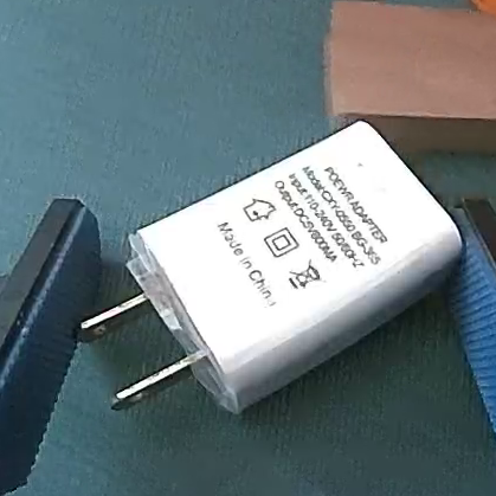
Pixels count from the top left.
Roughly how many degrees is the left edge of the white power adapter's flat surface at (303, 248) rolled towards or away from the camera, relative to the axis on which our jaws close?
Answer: towards the camera by 3°
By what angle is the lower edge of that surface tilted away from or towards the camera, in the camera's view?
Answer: towards the camera by 23°
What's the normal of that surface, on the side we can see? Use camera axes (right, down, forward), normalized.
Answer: [0.04, -0.39, -0.92]
